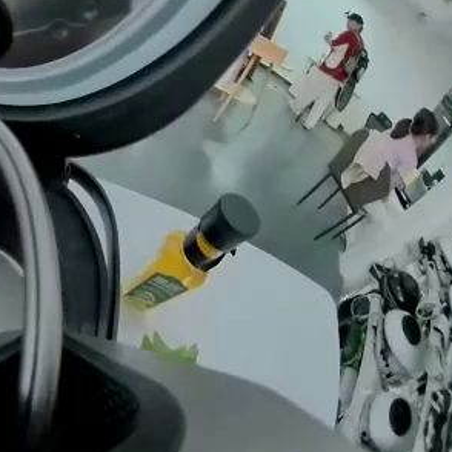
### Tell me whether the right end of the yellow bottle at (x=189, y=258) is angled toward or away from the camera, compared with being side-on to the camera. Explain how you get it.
Ends: right (x=249, y=203); left (x=129, y=306)
Axis, left to right (right, down, forward): (0.60, -0.57, -0.56)
Result: Toward the camera.

